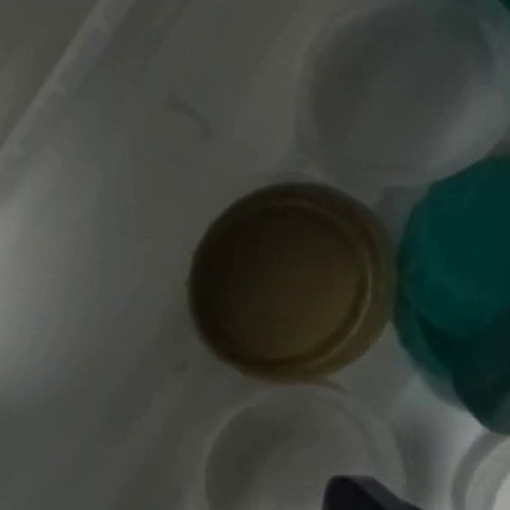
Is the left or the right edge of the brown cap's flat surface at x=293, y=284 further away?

right

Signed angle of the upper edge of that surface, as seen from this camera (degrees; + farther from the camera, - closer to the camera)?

5

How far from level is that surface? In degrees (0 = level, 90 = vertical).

1 deg

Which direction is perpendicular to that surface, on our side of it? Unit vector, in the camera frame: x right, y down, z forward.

[0.20, -0.12, -0.97]

